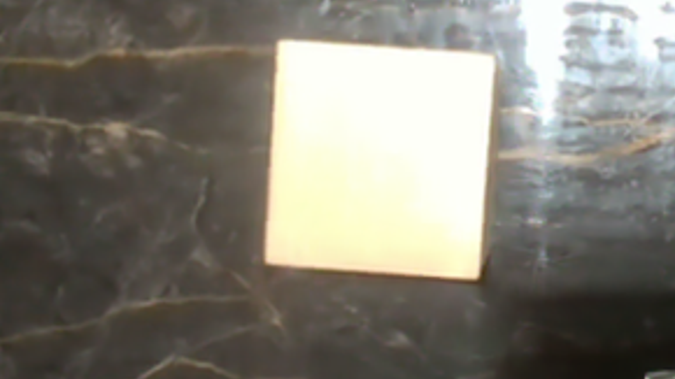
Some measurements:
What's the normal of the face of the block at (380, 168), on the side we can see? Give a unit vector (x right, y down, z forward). (-0.20, 0.04, -0.98)
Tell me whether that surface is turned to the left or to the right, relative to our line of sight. To the left.
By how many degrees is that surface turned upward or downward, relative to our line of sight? Downward by 1°.
